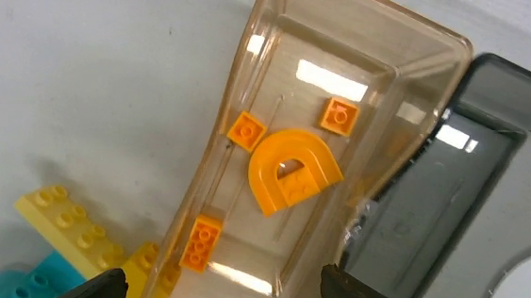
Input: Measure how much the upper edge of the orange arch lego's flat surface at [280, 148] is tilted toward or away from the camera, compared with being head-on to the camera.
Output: 3 degrees toward the camera
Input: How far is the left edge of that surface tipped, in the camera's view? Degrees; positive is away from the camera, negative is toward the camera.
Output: 0
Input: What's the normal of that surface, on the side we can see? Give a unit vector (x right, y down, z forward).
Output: (-0.04, 0.05, -1.00)
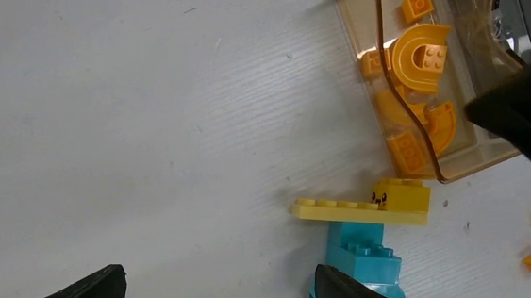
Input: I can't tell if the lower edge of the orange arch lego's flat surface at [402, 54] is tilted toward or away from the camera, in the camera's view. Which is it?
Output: toward the camera
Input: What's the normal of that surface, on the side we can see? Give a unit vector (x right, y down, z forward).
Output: (0.04, -0.08, -1.00)
